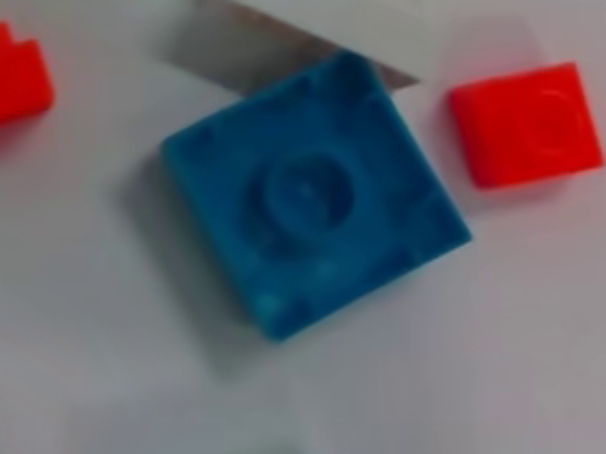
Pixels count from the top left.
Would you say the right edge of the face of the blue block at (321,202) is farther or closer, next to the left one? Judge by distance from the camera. farther
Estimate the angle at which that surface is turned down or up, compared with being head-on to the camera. down by 3°
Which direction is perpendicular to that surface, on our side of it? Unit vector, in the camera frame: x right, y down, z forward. x=0.14, y=0.08, z=-0.99
